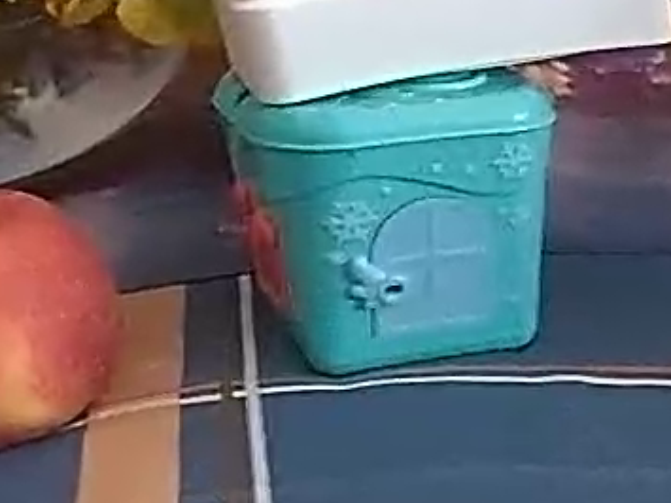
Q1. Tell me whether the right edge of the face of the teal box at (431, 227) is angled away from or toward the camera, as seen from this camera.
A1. away

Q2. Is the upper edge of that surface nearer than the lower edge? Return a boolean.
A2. true

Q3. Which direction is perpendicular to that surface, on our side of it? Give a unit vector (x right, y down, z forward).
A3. x=0.28, y=0.43, z=-0.86

